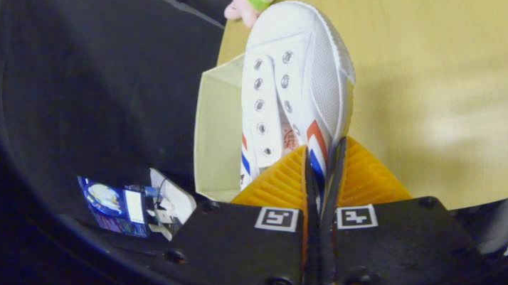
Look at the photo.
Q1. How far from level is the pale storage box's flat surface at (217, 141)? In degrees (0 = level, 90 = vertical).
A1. 81 degrees.

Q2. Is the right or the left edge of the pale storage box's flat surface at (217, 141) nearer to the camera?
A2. The left edge.

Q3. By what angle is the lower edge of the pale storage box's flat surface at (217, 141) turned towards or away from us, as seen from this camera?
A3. Away from us by 3 degrees.

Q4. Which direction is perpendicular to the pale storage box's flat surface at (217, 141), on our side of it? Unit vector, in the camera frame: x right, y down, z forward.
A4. x=0.50, y=0.03, z=-0.87

